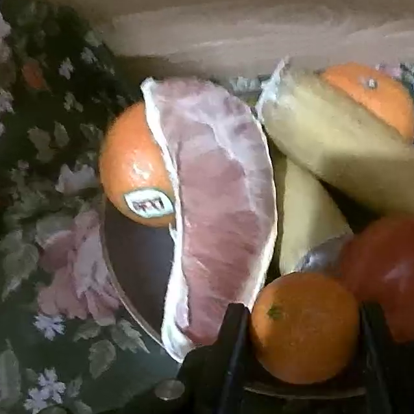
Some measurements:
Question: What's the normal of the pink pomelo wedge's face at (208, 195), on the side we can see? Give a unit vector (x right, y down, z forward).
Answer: [0.29, -0.25, -0.92]

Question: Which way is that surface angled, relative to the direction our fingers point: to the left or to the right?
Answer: right

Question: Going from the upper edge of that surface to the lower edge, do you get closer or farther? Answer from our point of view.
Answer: closer

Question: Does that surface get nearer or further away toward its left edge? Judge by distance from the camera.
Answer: nearer

